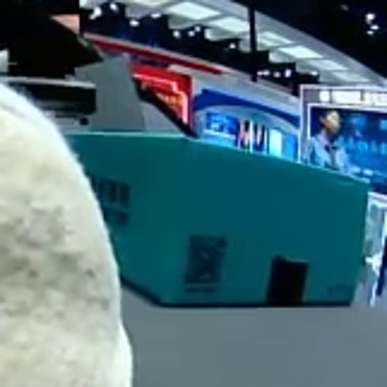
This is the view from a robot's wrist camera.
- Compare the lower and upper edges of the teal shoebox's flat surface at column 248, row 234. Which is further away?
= lower
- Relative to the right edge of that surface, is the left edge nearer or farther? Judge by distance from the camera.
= nearer
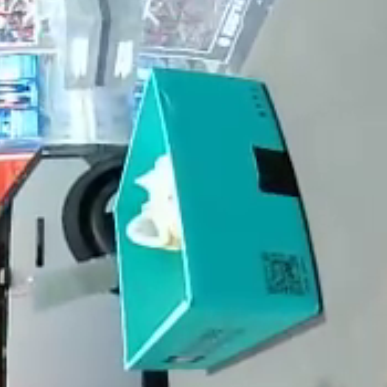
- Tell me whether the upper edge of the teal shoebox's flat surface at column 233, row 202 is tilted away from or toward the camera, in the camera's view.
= away
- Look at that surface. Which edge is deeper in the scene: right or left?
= right
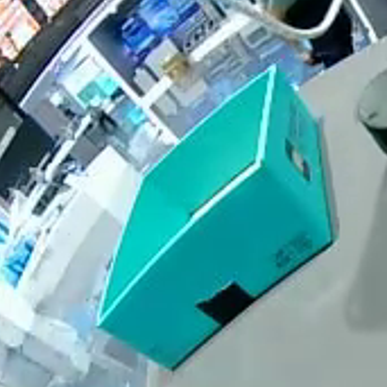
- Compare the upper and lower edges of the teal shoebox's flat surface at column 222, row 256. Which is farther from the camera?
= lower
